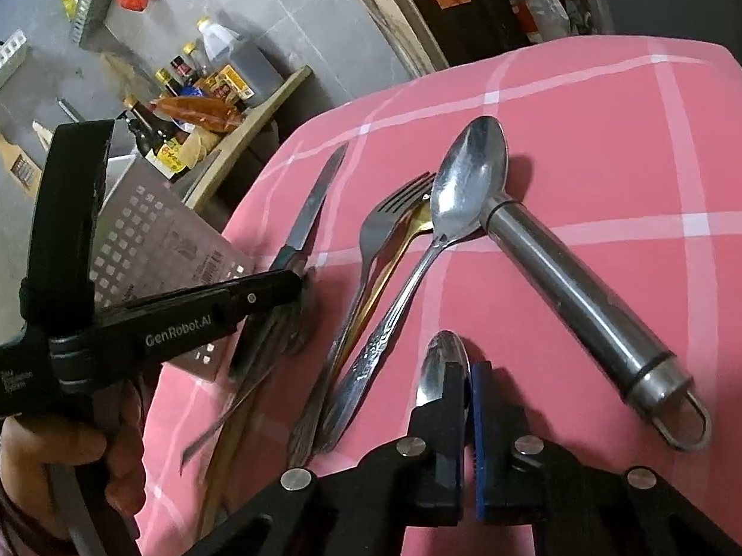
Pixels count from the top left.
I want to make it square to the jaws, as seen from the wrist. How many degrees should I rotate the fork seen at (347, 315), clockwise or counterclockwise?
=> turn it CCW by 21 degrees
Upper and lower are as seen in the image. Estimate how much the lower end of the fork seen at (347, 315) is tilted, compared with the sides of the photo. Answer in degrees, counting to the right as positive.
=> -21
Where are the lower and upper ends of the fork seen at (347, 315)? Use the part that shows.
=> (296, 469) and (411, 164)
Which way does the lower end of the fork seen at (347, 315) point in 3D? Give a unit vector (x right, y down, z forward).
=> x=-0.37, y=0.92, z=-0.16
